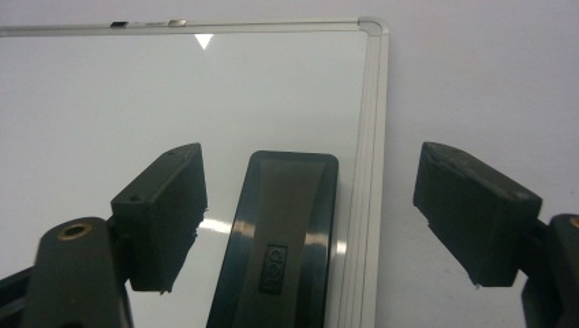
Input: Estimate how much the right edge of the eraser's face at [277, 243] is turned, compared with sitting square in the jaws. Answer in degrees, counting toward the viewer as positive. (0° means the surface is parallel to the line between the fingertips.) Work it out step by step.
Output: Normal (right, down, forward): x=-0.12, y=-0.50, z=-0.86
Line between the fingertips: x=1.00, y=0.01, z=0.01
Result: 8
